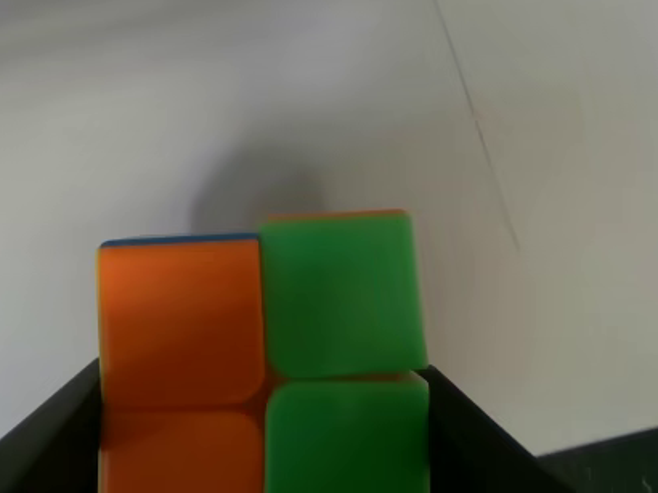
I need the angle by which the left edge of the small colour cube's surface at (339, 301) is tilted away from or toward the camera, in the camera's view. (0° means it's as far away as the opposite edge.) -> toward the camera by 7 degrees
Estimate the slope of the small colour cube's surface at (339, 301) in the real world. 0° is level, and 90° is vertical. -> 6 degrees
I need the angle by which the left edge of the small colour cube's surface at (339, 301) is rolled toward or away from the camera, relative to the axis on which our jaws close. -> 0 degrees
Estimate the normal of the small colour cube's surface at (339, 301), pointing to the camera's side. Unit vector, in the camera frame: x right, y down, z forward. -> [0.11, -0.06, -0.99]
